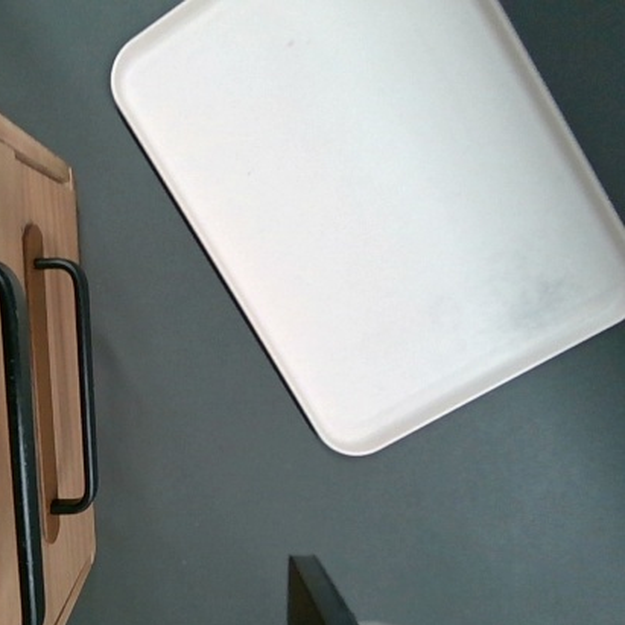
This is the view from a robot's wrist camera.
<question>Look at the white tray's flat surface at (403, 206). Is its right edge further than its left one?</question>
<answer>yes</answer>
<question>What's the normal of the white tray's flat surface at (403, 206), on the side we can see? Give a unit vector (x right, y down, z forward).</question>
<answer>(0.14, 0.07, -0.99)</answer>
